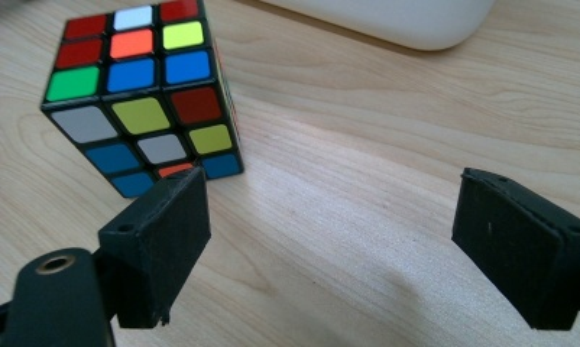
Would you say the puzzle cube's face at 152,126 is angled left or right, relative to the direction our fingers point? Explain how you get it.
Normal (right, down, forward): (0.22, 0.79, -0.57)
Fingers: (0.04, -0.31, 0.95)
Result: right
